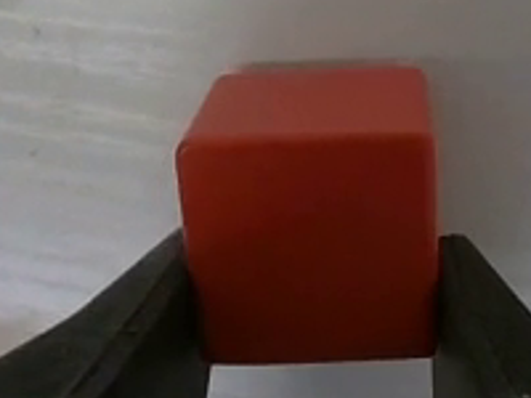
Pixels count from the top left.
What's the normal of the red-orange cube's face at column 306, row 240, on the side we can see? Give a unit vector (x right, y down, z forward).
[-0.08, 0.39, -0.92]
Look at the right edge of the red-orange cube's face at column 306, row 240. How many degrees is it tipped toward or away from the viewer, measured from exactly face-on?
3° toward
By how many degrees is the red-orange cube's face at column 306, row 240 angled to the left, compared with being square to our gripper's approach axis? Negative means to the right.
-1
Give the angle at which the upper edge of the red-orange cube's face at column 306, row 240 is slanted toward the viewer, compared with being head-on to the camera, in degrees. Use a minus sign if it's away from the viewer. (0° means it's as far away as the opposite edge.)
25
